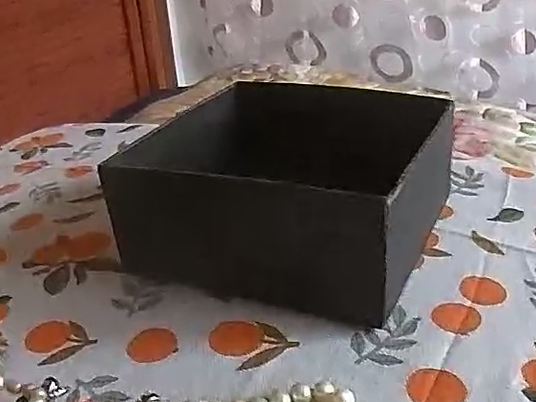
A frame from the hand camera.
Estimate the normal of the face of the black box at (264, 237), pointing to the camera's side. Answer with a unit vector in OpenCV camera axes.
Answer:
x=-0.44, y=0.45, z=-0.78
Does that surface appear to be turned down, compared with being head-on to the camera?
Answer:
yep
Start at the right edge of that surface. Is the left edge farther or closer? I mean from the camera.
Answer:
farther
